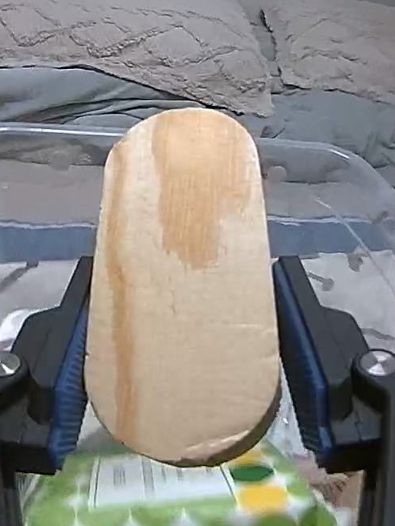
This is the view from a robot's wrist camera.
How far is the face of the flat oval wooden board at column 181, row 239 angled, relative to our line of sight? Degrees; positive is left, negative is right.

3

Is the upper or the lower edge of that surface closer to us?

lower

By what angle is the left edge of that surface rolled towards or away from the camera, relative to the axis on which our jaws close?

3° away

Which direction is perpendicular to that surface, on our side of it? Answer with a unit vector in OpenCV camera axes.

(-0.02, -0.43, -0.90)

